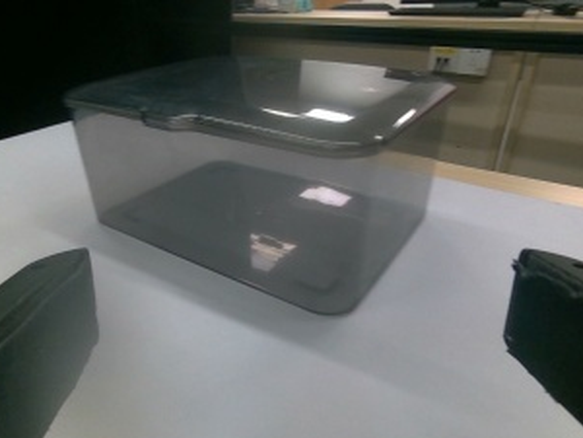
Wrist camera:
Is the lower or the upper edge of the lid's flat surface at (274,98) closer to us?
Lower

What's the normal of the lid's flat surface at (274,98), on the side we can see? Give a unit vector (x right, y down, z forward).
(0.00, -0.87, -0.50)

